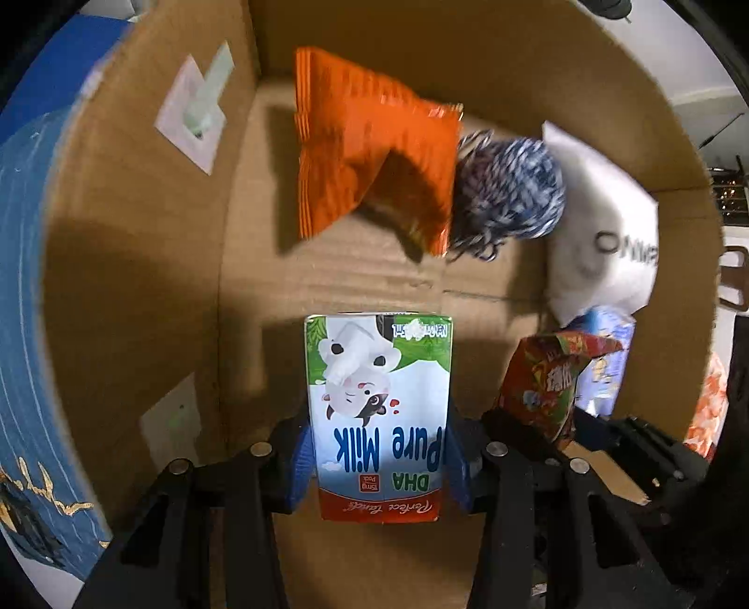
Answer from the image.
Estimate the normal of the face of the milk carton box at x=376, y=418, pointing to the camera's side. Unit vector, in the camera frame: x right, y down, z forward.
x=-0.04, y=0.03, z=-1.00
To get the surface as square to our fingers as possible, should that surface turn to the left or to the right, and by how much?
turn it 3 deg to the right
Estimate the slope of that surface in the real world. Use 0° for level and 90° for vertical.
17 deg
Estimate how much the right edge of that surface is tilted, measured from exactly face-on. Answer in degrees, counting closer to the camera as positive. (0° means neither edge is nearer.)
2
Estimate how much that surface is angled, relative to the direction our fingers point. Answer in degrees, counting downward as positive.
-11
